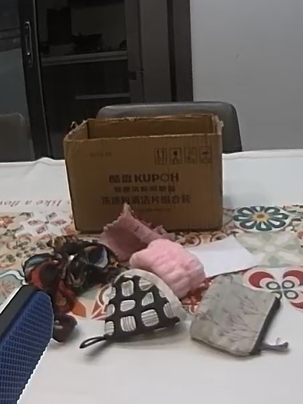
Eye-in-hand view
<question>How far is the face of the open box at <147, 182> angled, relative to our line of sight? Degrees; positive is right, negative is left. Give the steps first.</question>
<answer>Normal (right, down, forward): (-0.11, 0.42, -0.90)
Result: -7</answer>
